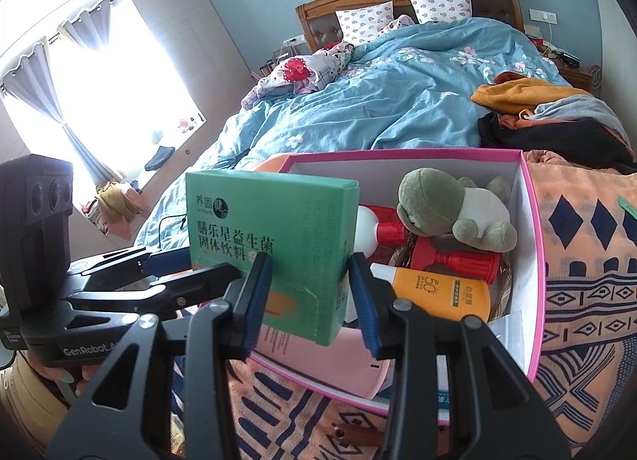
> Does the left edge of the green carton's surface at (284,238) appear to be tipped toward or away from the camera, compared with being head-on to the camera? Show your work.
Normal (right, down, forward): [-0.35, 0.26, -0.90]
Result: Away
